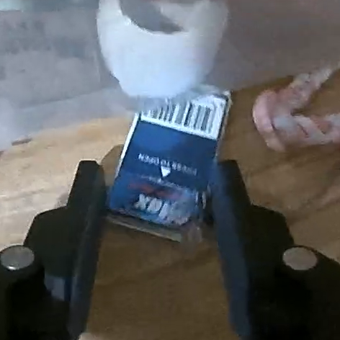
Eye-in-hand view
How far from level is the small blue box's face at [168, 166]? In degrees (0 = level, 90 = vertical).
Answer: 0°
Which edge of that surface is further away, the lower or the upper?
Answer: upper
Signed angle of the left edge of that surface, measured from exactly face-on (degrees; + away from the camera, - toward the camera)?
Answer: -3
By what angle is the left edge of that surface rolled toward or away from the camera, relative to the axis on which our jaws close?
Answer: toward by 1°
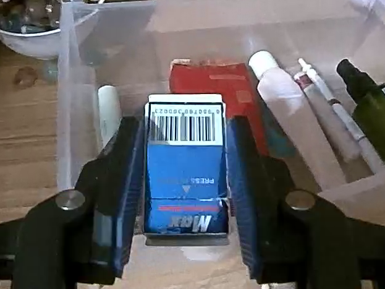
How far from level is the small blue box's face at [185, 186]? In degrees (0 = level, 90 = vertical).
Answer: 32°
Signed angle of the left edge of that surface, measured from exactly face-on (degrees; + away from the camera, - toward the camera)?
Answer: 0
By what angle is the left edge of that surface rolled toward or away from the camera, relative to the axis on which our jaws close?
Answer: away by 1°
